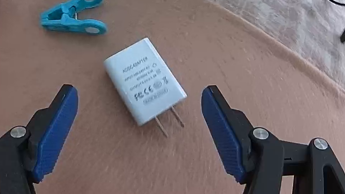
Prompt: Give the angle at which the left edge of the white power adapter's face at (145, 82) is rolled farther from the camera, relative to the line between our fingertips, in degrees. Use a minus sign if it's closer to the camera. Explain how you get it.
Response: Normal (right, down, forward): x=0.19, y=-0.13, z=-0.97
Line between the fingertips: x=0.99, y=-0.02, z=0.15
Result: -3

